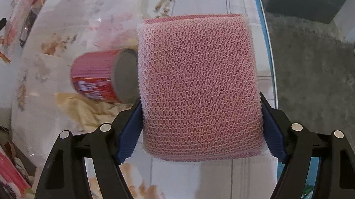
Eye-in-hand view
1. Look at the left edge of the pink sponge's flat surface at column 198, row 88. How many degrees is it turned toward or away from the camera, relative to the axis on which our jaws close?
toward the camera by 1°
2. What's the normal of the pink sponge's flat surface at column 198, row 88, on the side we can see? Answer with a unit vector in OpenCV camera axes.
x=-0.14, y=0.07, z=-0.99
